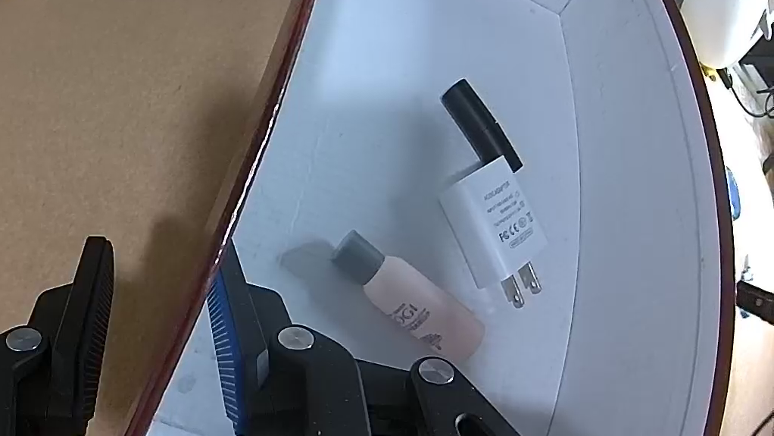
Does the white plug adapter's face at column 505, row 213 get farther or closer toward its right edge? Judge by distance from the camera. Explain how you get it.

Normal (right, down, forward): [0.37, -0.30, -0.88]
Result: Farther

